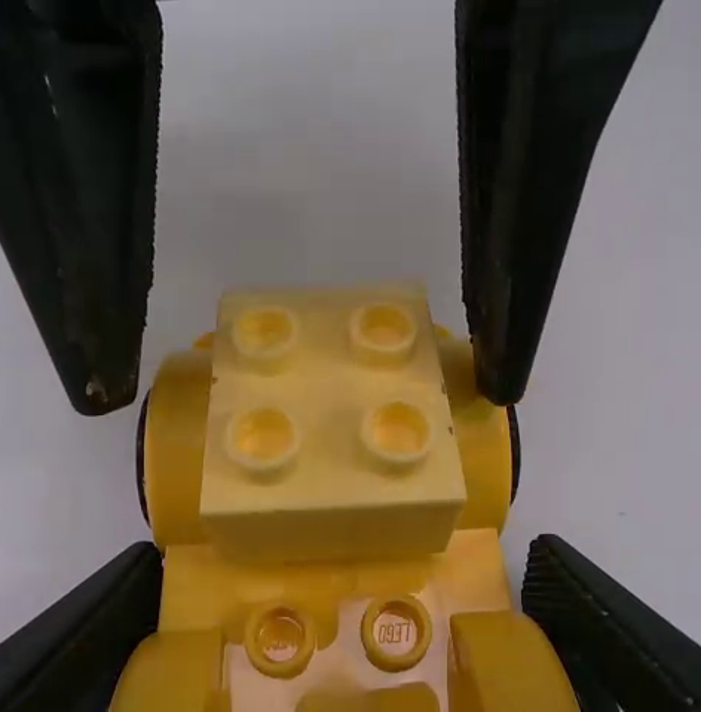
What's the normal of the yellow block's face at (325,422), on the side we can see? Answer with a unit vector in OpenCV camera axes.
[0.01, -0.56, -0.83]
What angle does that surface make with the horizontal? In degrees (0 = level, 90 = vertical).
1 degree
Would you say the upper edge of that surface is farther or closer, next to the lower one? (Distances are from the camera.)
Farther
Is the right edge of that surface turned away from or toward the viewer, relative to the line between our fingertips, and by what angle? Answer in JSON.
{"direction": "away", "degrees": 1}
